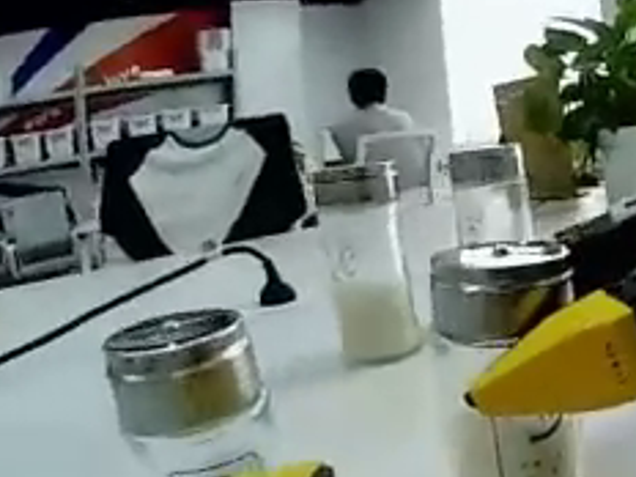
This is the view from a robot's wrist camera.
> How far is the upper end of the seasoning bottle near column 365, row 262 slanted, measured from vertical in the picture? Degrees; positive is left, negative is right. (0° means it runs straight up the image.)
12
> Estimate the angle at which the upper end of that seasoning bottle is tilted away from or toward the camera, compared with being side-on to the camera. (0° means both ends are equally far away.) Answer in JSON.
{"direction": "toward", "degrees": 11}
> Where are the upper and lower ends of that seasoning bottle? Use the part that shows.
column 346, row 164 and column 388, row 360
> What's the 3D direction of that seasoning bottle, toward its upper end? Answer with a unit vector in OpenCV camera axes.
[-0.21, -0.97, -0.13]
